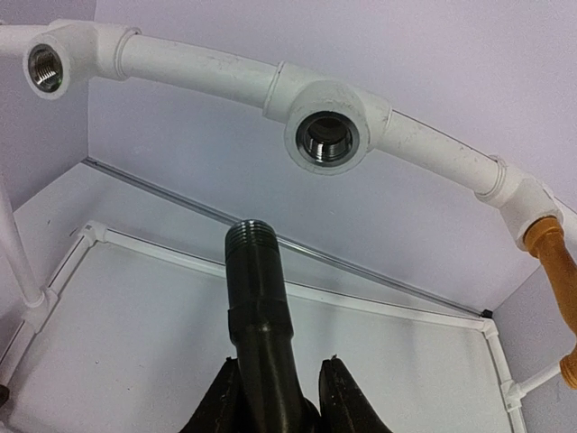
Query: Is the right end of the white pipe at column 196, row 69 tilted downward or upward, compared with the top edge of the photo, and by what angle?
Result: 14° down.
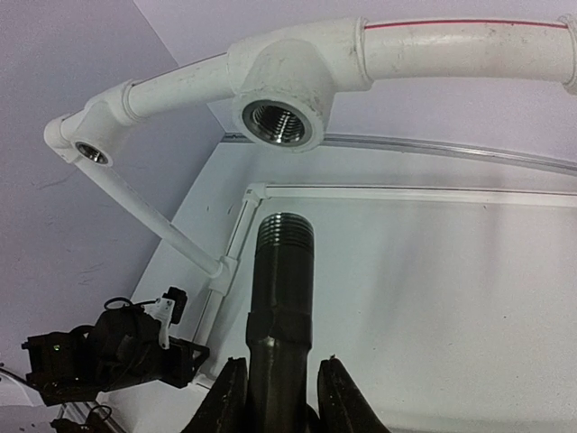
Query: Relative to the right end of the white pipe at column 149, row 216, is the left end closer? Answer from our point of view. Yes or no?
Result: Yes.
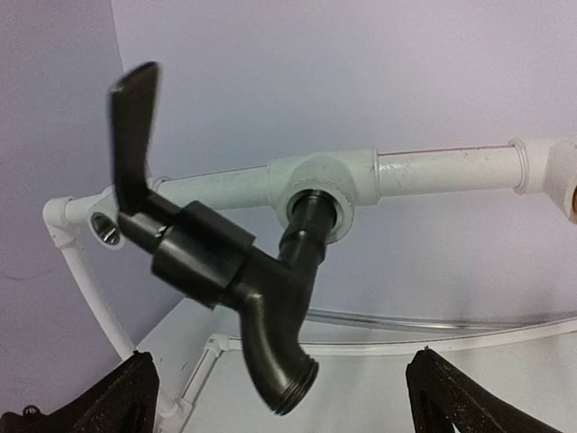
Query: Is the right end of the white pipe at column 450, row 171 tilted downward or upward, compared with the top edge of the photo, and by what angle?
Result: 5° up.
